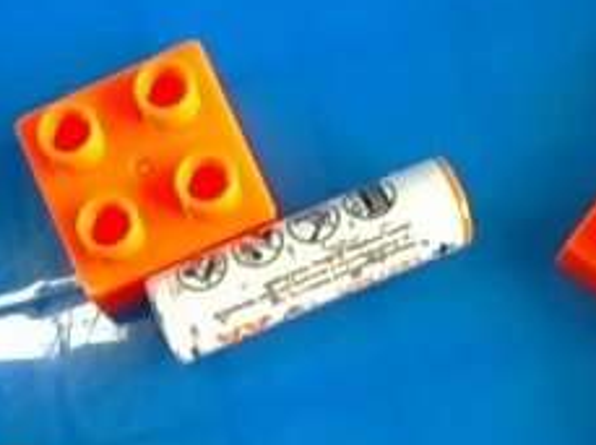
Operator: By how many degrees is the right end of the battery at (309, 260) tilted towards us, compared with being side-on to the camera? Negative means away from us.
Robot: -9
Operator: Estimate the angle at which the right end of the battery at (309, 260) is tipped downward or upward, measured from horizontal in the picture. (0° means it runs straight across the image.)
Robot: Up by 23 degrees.
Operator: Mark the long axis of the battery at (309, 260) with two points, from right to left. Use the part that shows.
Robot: (465, 195) and (158, 325)
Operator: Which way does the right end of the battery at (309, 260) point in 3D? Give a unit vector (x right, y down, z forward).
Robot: x=0.91, y=-0.37, z=0.15
